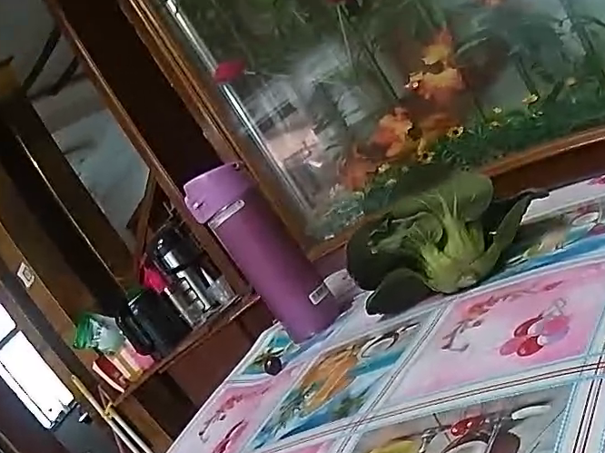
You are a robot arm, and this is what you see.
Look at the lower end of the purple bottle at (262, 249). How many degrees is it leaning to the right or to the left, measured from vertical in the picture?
to the right by 37 degrees

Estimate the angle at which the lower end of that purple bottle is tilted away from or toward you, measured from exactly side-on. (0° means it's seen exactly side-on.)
away from me by 2 degrees

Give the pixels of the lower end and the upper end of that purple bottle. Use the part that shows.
(324, 330) and (203, 170)

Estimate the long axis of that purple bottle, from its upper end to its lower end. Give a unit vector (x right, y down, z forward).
[0.58, 0.82, 0.04]

